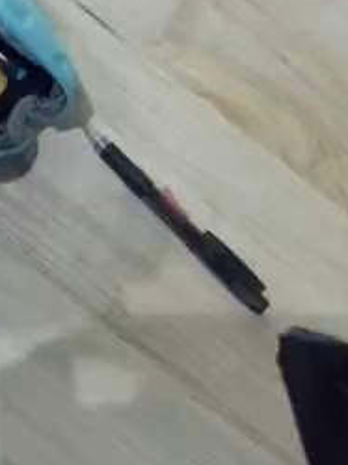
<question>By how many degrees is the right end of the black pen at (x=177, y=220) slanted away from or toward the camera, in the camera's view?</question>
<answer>1 deg away from the camera</answer>
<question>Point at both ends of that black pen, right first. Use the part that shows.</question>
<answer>(x=268, y=308) and (x=85, y=131)</answer>
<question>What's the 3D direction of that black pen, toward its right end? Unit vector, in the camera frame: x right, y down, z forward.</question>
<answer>(0.72, 0.69, 0.02)</answer>
